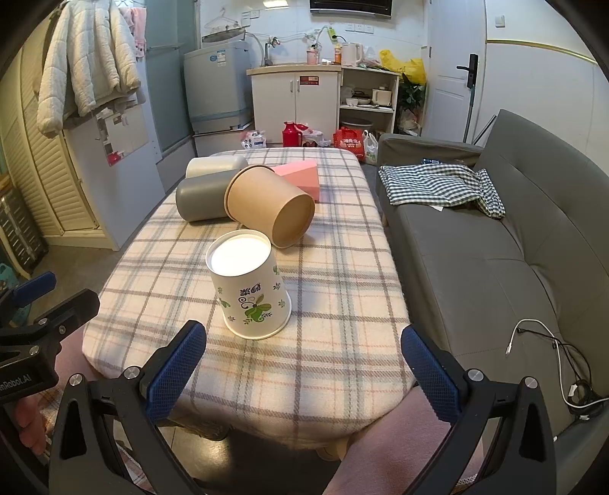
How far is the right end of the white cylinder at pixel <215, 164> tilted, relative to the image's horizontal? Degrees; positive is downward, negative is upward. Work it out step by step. Ends: right <247, 160>; left <184, 170>
Result: -9
